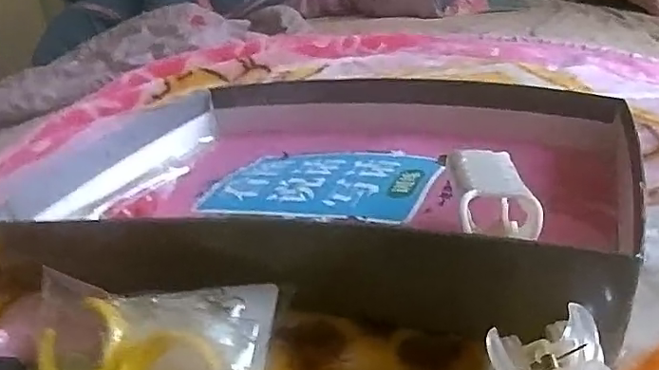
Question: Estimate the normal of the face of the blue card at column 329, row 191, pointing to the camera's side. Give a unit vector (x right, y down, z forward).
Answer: [-0.16, -0.89, -0.42]

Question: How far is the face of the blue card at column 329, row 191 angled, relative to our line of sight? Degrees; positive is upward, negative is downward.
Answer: 64

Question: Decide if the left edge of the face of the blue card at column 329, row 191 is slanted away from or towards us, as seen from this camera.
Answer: away

